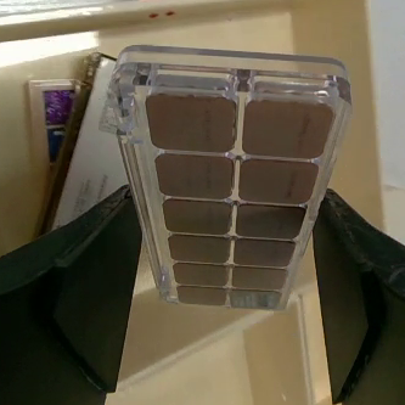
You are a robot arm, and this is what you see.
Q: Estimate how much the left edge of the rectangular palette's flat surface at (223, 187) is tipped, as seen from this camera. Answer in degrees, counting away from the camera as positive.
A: 3
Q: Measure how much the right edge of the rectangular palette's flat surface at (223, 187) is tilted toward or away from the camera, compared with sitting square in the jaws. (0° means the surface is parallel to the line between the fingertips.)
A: 0 degrees
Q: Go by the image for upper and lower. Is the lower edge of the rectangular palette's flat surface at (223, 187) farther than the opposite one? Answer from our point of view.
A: Yes
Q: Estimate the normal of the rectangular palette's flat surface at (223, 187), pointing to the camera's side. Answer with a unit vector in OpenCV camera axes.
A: (-0.06, 0.83, -0.55)
